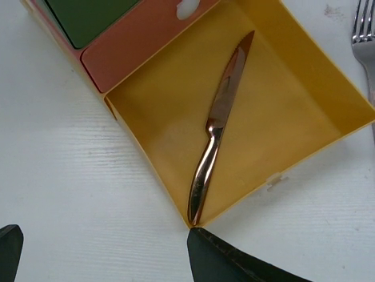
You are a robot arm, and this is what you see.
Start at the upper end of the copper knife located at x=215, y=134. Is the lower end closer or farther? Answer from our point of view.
Closer

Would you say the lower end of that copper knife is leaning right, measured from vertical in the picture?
No

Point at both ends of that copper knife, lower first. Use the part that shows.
x=189, y=224 and x=243, y=30

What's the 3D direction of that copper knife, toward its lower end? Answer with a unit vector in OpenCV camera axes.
x=-0.25, y=0.93, z=-0.27

